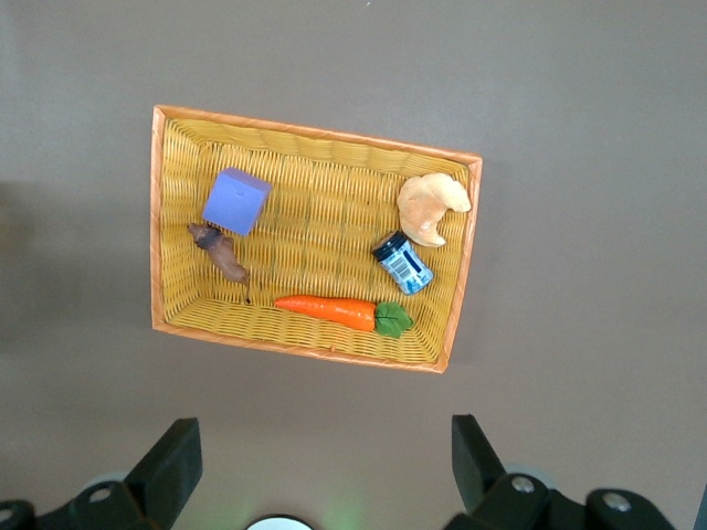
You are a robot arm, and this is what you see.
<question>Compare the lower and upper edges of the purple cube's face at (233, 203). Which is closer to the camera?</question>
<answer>Upper</answer>
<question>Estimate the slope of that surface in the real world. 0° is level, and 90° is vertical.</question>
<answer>6°</answer>
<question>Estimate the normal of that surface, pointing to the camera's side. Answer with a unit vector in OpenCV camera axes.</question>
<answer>(0.04, 0.28, -0.96)</answer>
